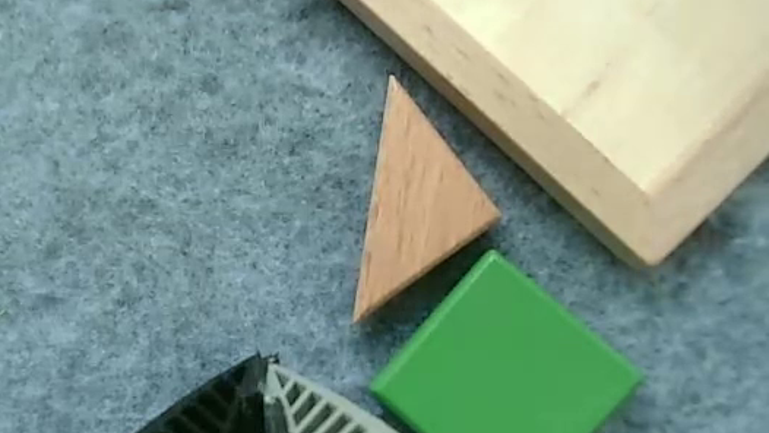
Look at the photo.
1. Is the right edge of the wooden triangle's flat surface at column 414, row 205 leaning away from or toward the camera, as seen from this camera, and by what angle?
Away by 4°.
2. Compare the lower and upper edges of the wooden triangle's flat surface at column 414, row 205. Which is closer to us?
Lower.
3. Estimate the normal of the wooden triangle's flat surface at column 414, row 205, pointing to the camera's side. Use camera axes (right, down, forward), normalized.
[0.03, -0.16, -0.99]
